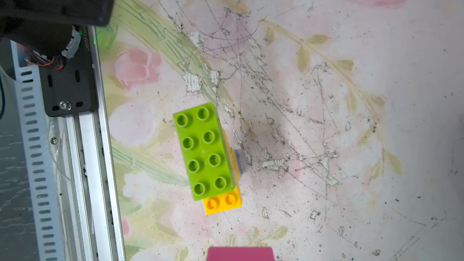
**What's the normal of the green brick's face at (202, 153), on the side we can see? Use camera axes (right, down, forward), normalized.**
x=-0.08, y=-0.15, z=-0.99

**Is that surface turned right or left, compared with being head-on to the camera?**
left

